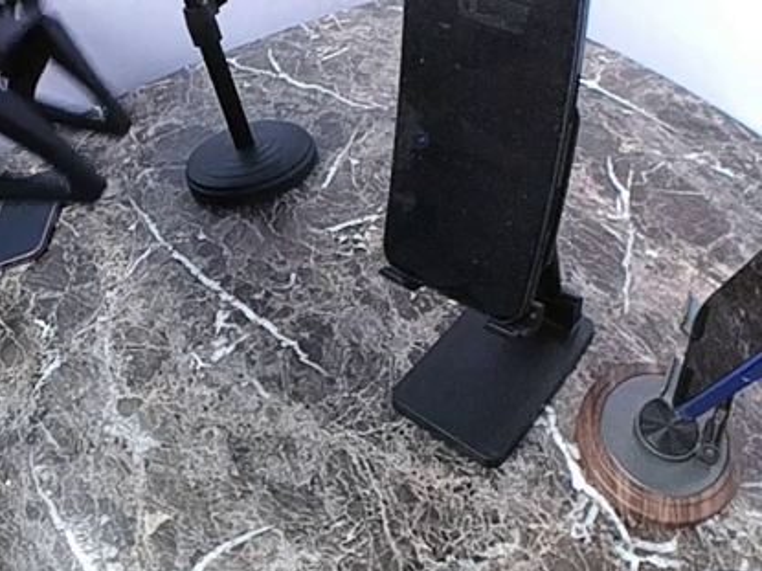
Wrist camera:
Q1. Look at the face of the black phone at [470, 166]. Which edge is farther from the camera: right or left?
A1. the left edge

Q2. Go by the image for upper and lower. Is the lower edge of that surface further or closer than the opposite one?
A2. further

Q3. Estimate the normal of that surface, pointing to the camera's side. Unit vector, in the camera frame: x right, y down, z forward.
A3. x=-0.55, y=0.30, z=-0.78

